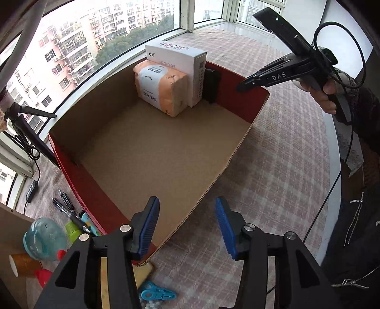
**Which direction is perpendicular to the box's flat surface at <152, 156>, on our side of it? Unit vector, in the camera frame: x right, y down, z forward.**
[0.05, -0.44, -0.90]

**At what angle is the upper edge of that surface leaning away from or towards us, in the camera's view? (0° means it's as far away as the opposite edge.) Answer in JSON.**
{"direction": "away", "degrees": 25}

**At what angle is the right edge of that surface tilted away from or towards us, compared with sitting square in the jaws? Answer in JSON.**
{"direction": "away", "degrees": 1}

